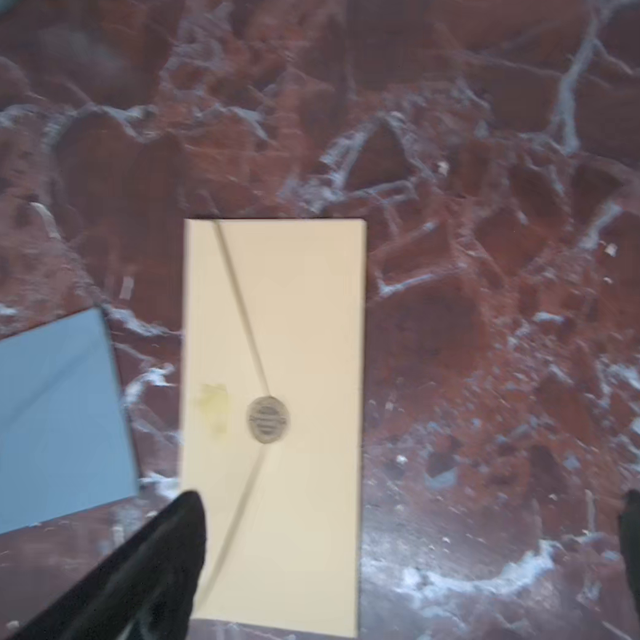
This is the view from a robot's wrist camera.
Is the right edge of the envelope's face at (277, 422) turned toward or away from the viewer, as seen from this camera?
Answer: toward the viewer
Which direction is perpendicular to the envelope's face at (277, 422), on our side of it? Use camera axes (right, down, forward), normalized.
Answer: [-0.32, 0.04, -0.95]
